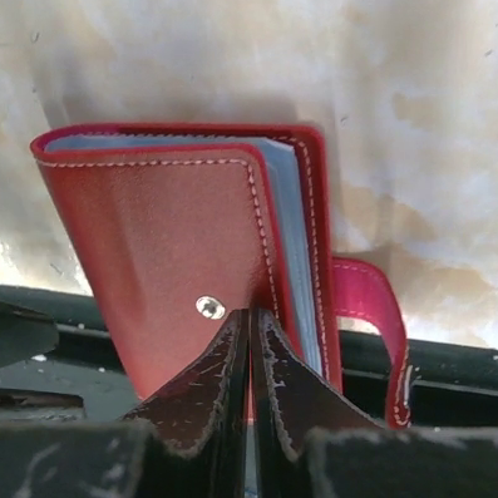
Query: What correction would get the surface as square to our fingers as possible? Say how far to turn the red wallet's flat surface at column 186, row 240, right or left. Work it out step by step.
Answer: Normal (right, down, forward): [-0.31, 0.57, -0.76]
Fingers: [0.02, -0.77, 0.64]
Result: Turn it 17 deg right
